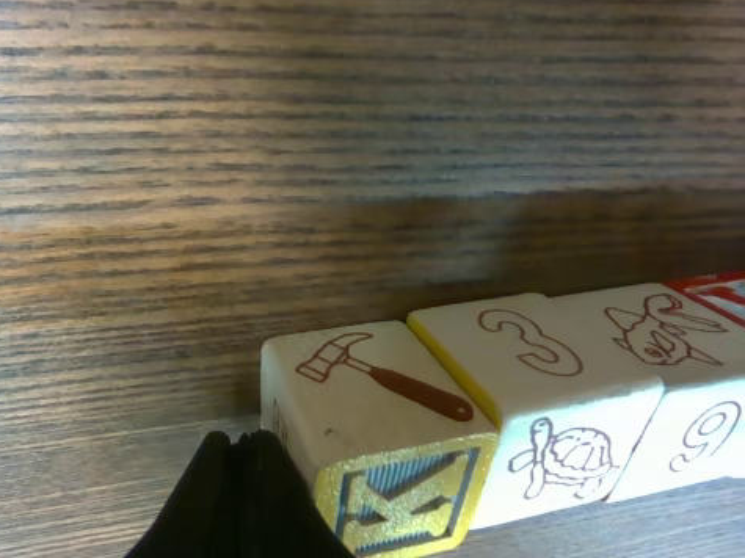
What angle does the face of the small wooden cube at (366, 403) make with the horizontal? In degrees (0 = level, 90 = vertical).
85°

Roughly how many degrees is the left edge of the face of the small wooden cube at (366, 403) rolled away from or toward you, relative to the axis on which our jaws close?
Toward me by 1°

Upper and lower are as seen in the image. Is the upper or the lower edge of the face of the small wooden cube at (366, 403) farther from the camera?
The upper edge

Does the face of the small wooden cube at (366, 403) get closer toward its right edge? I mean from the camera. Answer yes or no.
No

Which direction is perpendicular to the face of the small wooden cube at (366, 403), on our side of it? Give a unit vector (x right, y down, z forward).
x=0.16, y=-0.82, z=-0.54

